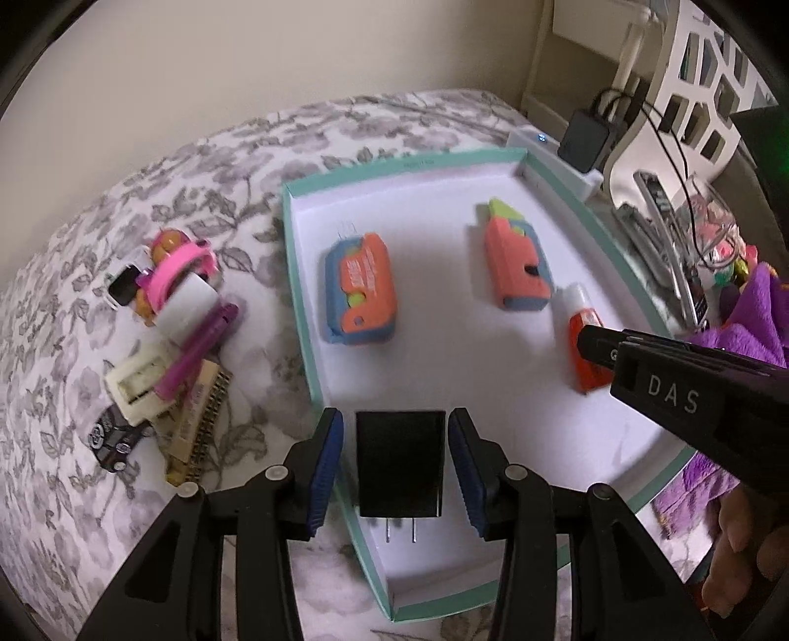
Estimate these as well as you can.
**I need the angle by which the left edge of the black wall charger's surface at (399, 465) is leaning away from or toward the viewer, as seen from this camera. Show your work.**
Normal (right, down, forward): [0.03, -0.30, -0.96]
Result: toward by 2 degrees

